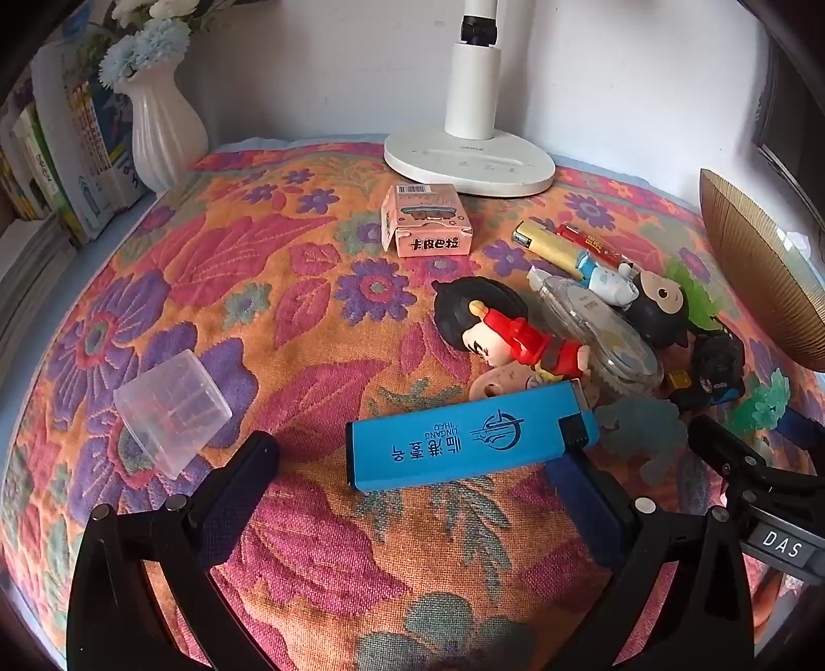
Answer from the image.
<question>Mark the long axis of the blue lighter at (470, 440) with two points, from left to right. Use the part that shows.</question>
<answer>(345, 461) and (593, 407)</answer>
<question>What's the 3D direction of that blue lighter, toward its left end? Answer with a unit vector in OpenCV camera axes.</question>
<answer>(-0.98, 0.21, 0.07)</answer>
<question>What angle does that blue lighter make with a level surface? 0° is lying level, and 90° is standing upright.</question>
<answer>12°.</answer>
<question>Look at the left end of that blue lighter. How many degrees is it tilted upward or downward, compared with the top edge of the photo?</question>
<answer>Down by 12°.</answer>
